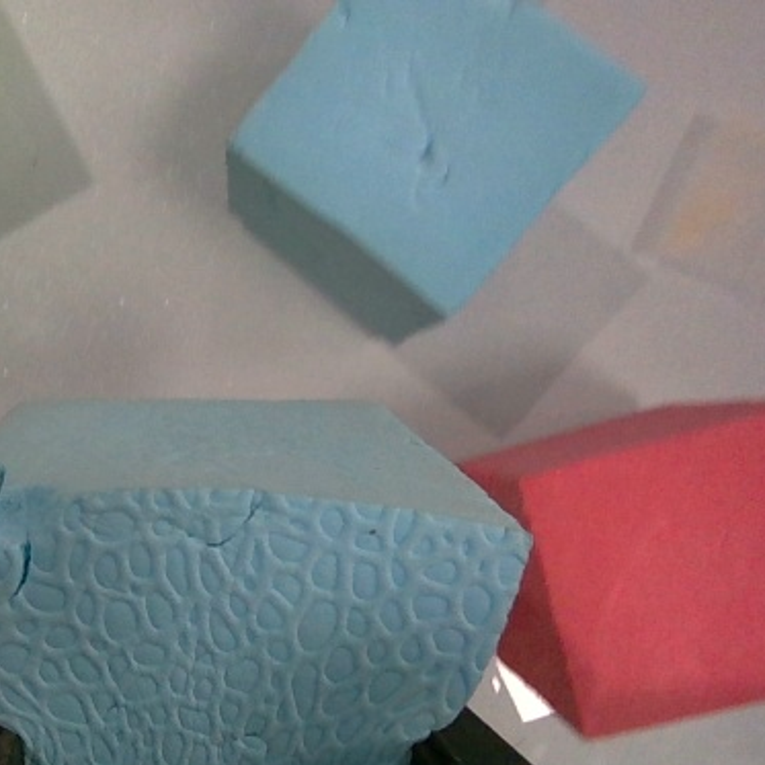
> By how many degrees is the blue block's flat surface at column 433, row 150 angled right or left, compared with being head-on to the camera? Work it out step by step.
Normal (right, down, forward): [0.15, -0.04, -0.99]
Result: right by 11 deg
